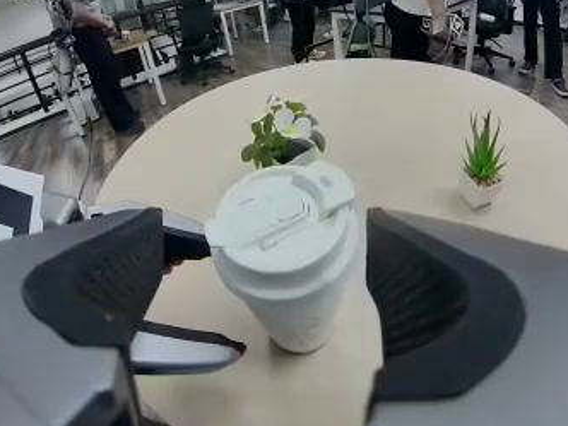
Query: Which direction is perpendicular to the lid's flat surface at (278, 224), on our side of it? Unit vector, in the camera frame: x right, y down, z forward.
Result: (-0.04, -0.57, -0.82)
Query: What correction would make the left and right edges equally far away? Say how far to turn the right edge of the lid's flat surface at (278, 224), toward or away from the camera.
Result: Turn it away from the camera by 4°
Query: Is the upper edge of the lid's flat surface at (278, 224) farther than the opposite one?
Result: Yes
